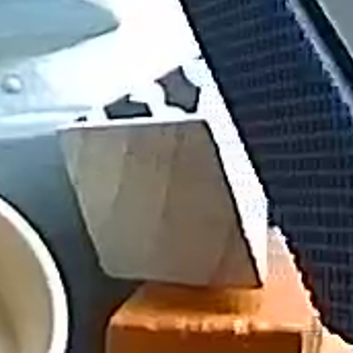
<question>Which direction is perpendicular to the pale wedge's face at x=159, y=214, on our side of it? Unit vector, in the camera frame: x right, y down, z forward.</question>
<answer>x=-0.65, y=0.38, z=-0.66</answer>
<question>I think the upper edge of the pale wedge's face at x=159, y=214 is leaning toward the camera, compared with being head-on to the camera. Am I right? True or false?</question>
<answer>true</answer>
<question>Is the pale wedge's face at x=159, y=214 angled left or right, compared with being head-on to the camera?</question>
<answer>left</answer>
